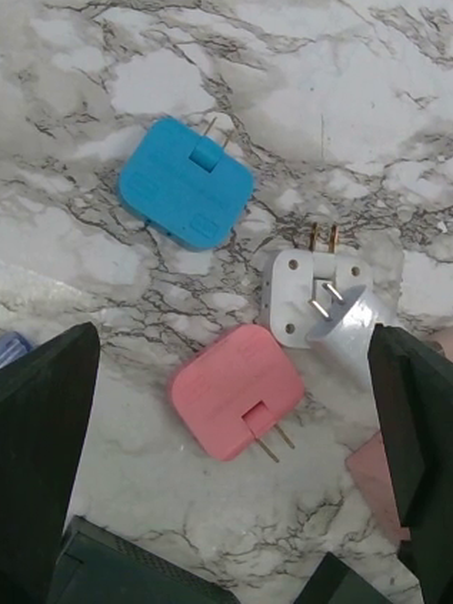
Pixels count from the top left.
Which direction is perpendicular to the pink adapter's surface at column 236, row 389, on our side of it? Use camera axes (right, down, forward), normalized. x=0.30, y=-0.02, z=-0.95
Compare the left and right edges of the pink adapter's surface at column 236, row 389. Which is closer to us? Left
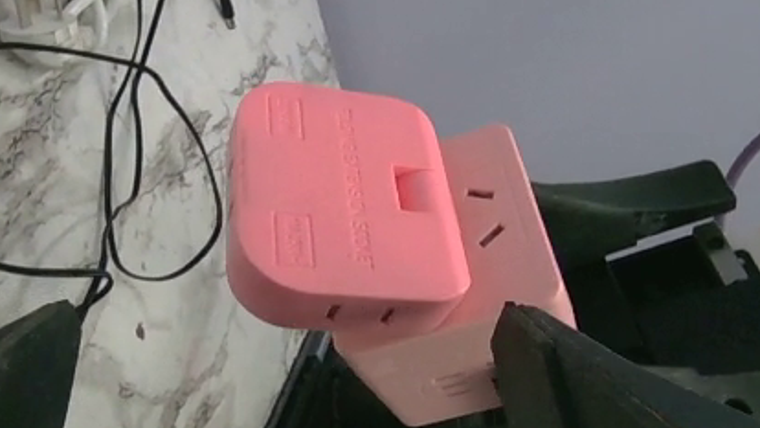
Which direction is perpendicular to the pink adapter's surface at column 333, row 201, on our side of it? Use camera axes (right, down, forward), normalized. x=0.33, y=-0.56, z=-0.76
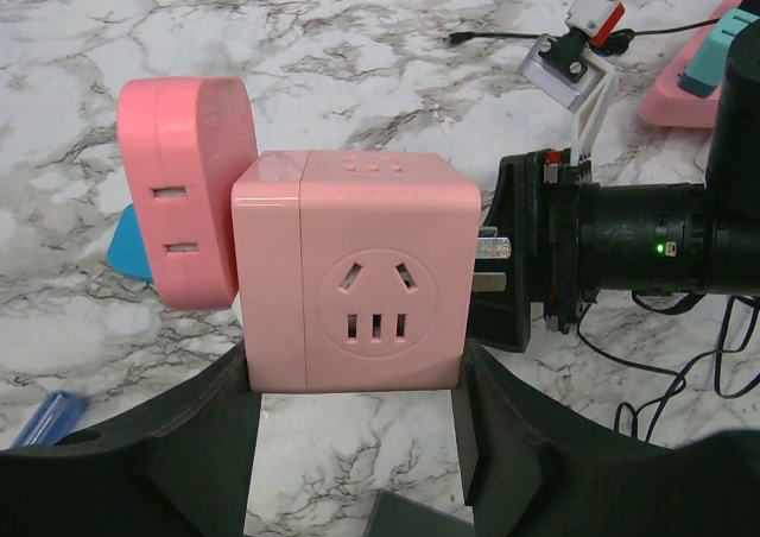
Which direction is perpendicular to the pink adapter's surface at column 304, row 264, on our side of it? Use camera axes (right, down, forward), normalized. x=0.12, y=0.40, z=-0.91
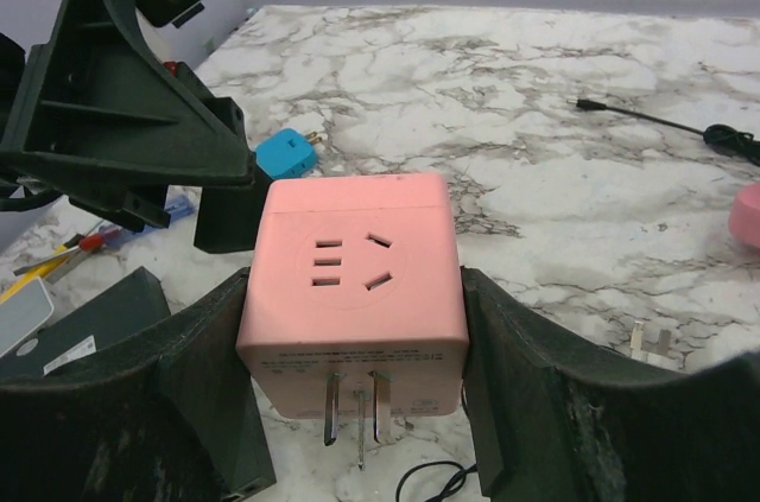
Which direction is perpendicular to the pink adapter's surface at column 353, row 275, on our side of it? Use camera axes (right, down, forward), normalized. x=-0.06, y=-0.60, z=-0.80
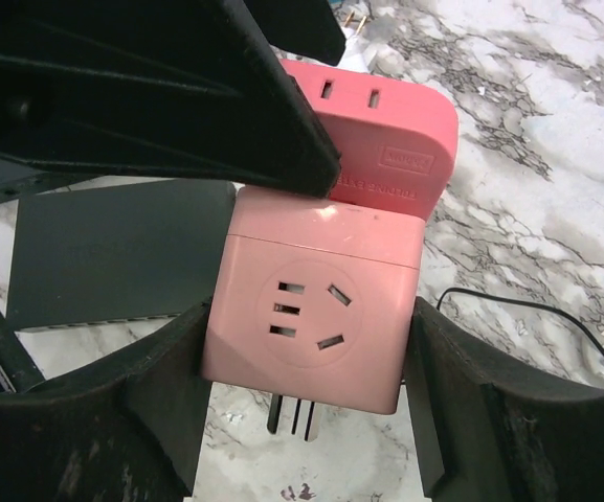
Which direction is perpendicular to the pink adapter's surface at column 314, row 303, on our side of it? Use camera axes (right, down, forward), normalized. x=-0.09, y=-0.08, z=-0.99
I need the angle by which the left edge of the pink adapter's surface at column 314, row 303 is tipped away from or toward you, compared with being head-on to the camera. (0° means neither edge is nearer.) 3 degrees away
